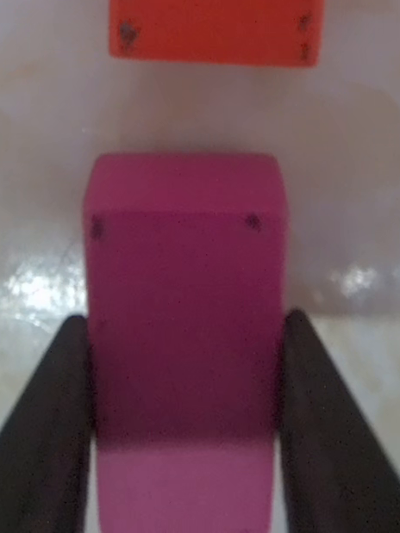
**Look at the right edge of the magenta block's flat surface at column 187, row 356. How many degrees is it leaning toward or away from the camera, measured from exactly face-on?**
1° away

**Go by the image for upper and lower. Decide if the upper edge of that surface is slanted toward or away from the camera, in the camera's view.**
toward

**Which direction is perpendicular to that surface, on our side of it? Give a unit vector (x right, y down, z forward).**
x=0.03, y=0.53, z=-0.85

